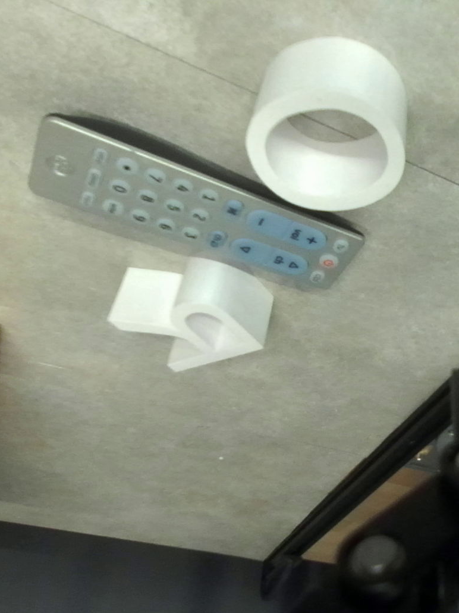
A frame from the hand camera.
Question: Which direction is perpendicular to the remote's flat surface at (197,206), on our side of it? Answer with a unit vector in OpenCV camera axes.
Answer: [-0.11, 0.77, -0.63]

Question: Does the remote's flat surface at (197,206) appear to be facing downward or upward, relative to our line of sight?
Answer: downward

